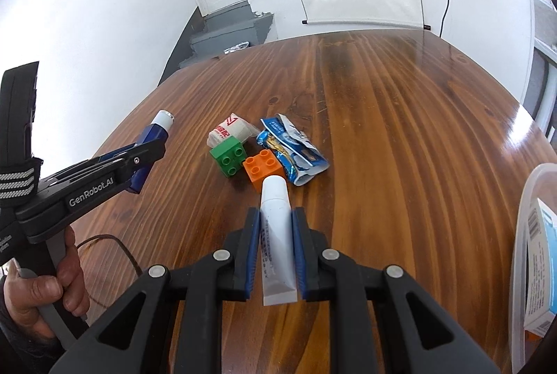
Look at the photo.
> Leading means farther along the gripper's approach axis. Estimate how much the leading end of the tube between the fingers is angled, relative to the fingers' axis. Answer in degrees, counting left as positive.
4
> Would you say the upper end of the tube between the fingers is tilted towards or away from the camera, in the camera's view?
away
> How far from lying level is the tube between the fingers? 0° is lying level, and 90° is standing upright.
4°
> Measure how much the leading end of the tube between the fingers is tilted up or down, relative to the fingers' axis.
33° up
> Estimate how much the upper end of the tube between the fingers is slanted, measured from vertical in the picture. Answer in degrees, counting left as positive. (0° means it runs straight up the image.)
4
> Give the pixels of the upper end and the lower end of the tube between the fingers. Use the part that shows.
(272,175) and (280,305)
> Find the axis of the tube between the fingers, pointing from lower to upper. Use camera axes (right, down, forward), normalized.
x=-0.06, y=-0.82, z=0.57
